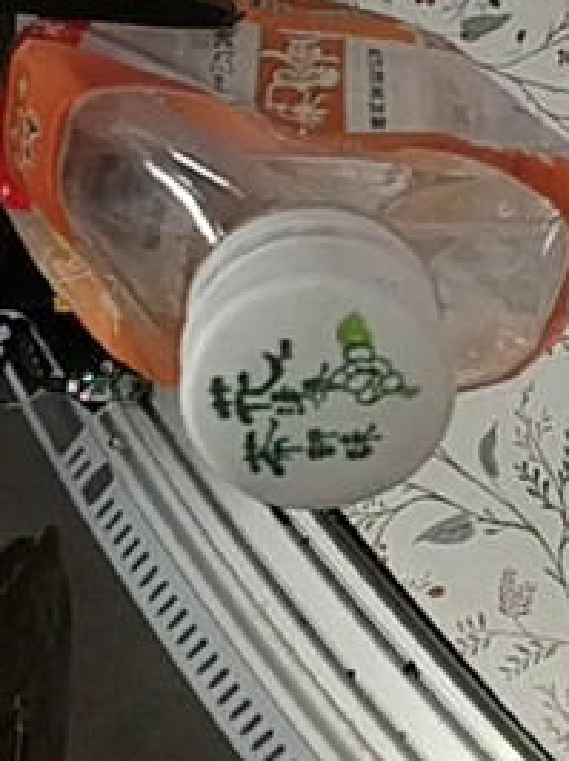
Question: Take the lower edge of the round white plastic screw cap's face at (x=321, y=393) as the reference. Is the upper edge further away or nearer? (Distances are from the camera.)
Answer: Nearer.

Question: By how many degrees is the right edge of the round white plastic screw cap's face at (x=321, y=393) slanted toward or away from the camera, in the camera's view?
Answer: 5 degrees away.

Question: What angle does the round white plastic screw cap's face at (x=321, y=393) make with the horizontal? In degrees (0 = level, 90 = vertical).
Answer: 49 degrees.

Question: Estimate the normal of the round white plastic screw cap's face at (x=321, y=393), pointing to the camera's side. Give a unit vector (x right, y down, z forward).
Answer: x=0.04, y=0.43, z=-0.90

